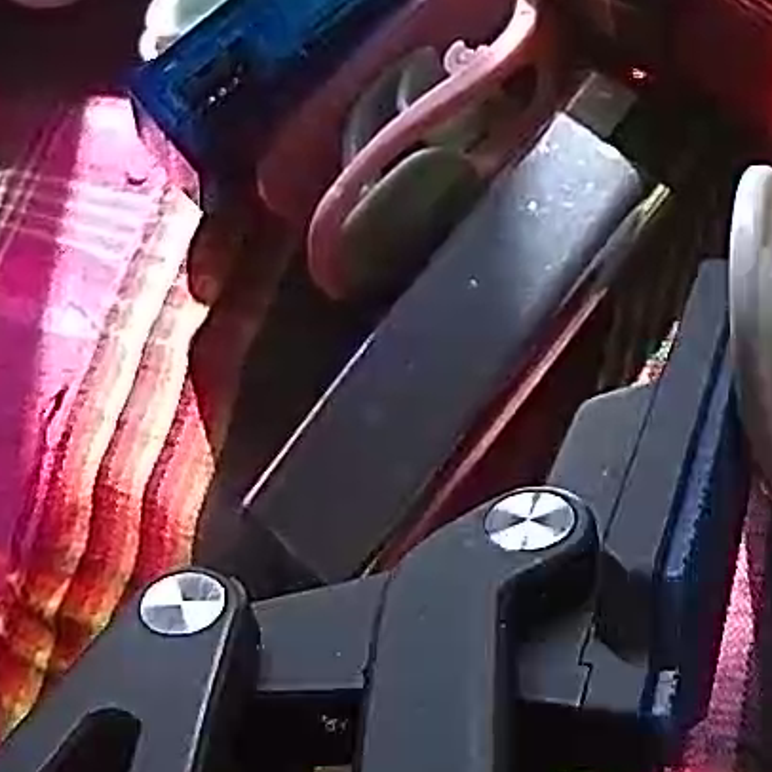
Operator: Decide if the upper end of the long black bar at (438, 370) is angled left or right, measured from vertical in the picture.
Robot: Right.
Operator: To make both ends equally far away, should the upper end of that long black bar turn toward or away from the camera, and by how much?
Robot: Turn it 5 degrees toward the camera.
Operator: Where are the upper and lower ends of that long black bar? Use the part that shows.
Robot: (617, 148) and (266, 592)
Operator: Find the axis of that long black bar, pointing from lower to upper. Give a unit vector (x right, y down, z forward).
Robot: x=0.63, y=-0.77, z=0.05
